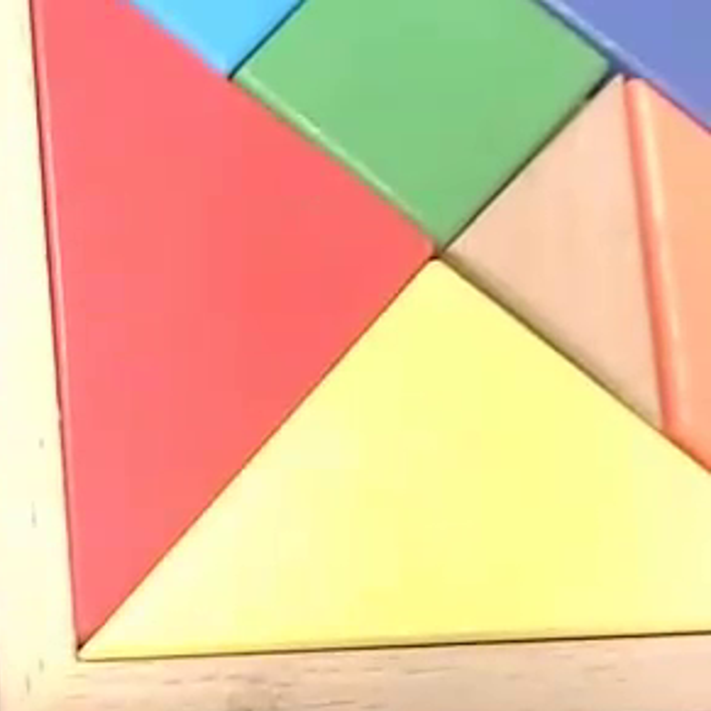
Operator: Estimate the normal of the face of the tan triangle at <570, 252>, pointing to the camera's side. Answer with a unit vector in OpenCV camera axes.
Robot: (0.35, -0.33, -0.88)
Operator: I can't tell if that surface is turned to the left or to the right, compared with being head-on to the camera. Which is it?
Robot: Right.
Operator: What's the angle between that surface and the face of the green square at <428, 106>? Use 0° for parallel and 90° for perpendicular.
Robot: 1°.
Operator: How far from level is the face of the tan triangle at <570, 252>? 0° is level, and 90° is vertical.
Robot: 1°.
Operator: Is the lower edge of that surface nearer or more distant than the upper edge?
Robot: Nearer.
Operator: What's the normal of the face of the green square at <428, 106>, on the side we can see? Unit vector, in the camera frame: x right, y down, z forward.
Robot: (0.36, -0.33, -0.88)
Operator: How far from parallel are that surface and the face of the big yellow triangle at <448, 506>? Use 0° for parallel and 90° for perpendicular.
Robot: 1°.
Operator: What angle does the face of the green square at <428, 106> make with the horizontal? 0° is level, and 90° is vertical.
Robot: 1°.
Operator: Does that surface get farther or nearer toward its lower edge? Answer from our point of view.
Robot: Nearer.
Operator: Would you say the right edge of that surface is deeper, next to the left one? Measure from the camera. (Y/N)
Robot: Y
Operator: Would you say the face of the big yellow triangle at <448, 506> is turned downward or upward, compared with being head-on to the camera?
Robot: Up.
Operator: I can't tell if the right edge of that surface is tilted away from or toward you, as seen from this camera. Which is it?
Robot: Away.
